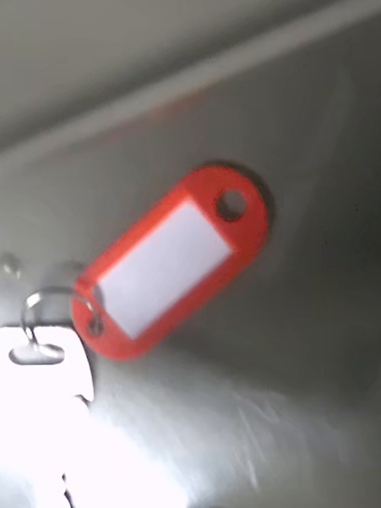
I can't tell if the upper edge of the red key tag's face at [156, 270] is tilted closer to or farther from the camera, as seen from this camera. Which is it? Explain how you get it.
Normal (right, down, forward): [0.01, 0.21, -0.98]
Result: Closer

